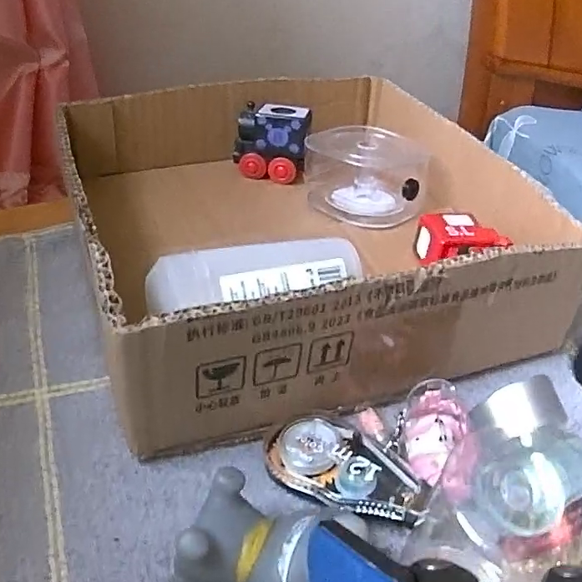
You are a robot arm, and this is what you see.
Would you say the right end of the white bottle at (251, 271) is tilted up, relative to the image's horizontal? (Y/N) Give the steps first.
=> Ends: right (359, 256); left (143, 288)
Result: Y
